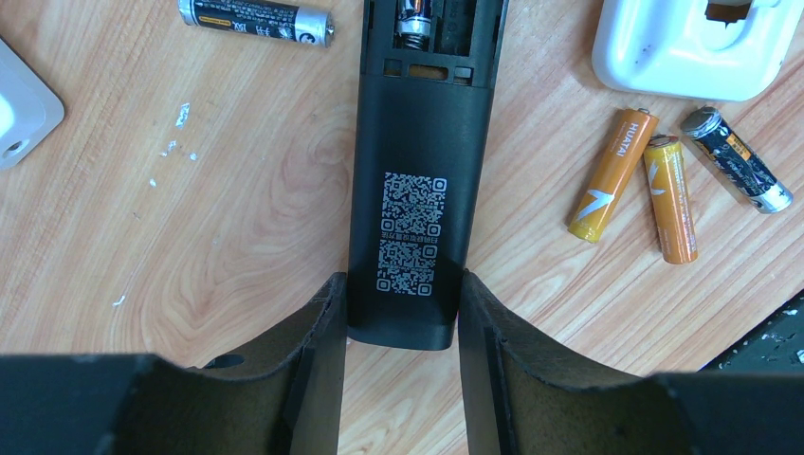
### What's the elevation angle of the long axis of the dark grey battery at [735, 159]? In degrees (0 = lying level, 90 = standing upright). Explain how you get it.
Ends: upper [692, 112]; lower [782, 209]
Axis, lower to upper (right, down, forward): [-0.77, -0.61, -0.19]
Up: [-0.04, 0.33, -0.94]
Result: 0 degrees.

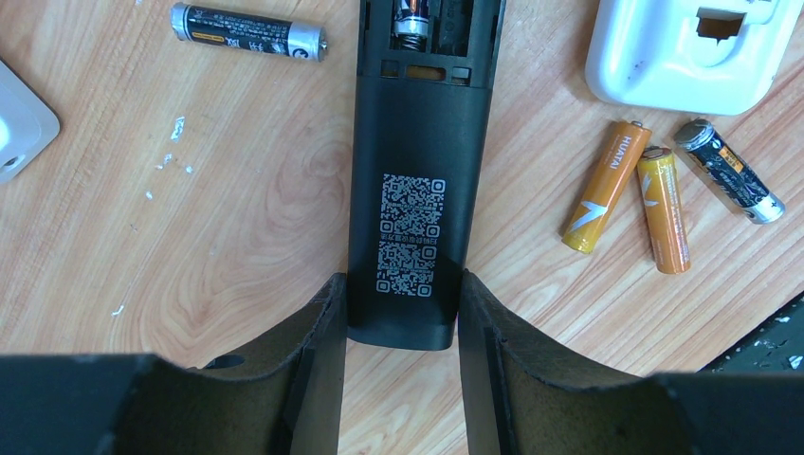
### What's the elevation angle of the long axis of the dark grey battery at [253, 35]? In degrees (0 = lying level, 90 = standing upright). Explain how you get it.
Ends: right [326, 44]; left [172, 25]
Axis, left to right (right, down, forward): [0.99, 0.11, 0.02]
Up: [-0.03, 0.35, -0.94]
Result: 1 degree.

